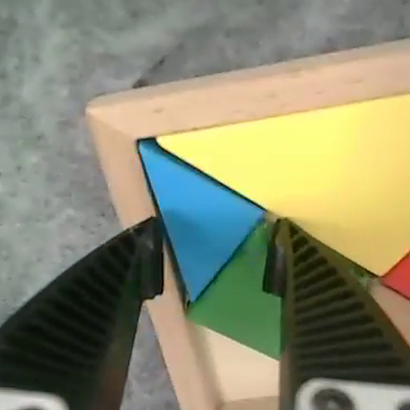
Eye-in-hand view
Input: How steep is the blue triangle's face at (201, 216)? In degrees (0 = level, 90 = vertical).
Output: 4 degrees
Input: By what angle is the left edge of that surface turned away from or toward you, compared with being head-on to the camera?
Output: Away by 1 degree
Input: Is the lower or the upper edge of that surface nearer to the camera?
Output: Upper
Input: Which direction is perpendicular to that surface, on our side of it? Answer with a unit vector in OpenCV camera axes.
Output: [-0.01, 0.54, -0.84]
